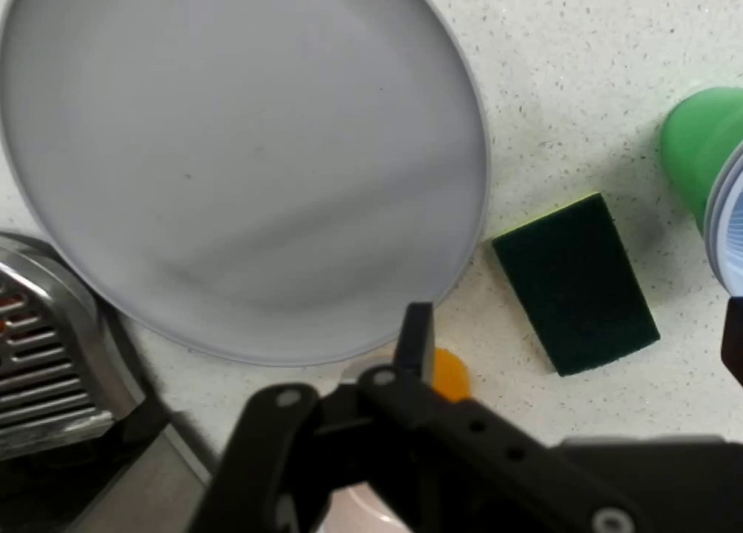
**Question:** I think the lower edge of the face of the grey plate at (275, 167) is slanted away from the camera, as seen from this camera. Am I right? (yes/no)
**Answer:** yes

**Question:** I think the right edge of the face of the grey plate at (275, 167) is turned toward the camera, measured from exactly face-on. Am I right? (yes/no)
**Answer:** yes

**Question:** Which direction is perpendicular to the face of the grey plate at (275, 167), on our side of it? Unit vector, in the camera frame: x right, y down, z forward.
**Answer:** x=-0.15, y=0.43, z=-0.89

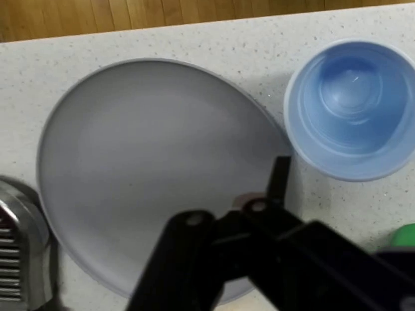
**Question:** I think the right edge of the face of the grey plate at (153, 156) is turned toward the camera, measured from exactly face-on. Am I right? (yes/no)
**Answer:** yes

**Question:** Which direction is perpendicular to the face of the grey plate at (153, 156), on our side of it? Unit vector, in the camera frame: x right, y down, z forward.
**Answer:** x=-0.31, y=0.32, z=-0.90

